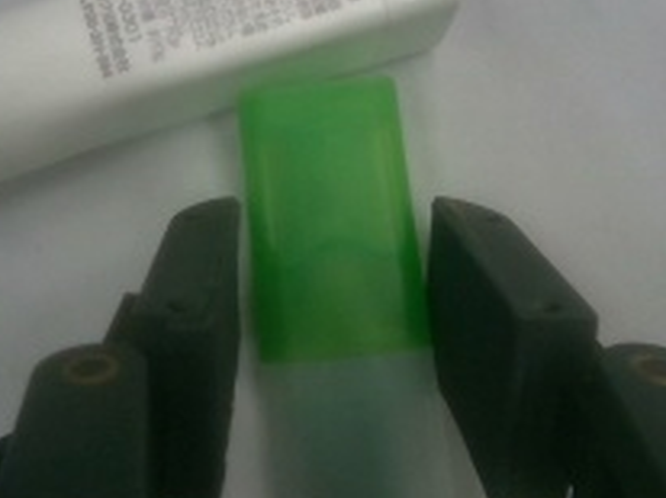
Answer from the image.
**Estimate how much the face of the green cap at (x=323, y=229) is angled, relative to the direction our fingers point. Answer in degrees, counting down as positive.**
-29

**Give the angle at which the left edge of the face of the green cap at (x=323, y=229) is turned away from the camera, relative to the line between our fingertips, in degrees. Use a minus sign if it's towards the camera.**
3

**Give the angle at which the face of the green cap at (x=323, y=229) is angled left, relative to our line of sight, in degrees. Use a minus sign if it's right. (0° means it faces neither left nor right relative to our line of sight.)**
-1

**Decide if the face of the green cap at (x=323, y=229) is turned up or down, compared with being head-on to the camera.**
Up

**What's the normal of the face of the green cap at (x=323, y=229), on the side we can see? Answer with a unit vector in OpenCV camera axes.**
(0.04, -0.13, -0.99)

